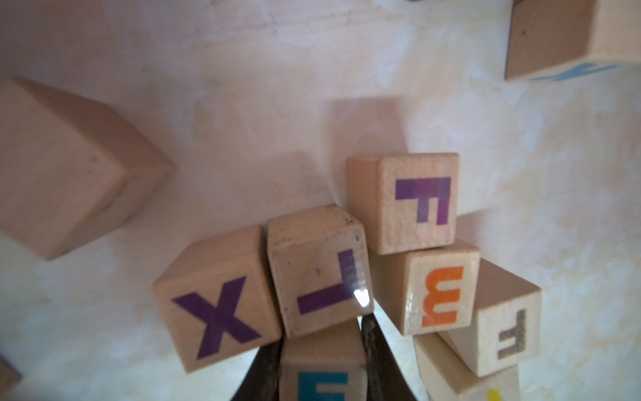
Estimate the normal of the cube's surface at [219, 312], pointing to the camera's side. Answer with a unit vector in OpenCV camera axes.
(0.20, 0.17, -0.96)
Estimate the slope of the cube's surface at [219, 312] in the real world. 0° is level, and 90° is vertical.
1 degree
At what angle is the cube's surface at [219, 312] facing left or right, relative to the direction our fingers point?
right by 11 degrees
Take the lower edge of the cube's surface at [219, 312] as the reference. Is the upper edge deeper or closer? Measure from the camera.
closer
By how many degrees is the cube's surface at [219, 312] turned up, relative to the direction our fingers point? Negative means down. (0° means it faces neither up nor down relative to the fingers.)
18
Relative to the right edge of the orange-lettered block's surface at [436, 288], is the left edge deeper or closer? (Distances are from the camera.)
closer
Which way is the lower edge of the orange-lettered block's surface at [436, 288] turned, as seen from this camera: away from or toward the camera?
away from the camera
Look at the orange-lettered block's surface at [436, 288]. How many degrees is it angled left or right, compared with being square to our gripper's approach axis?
right by 10 degrees
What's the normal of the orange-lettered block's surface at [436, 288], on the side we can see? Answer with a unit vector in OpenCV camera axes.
(0.18, 0.19, -0.96)
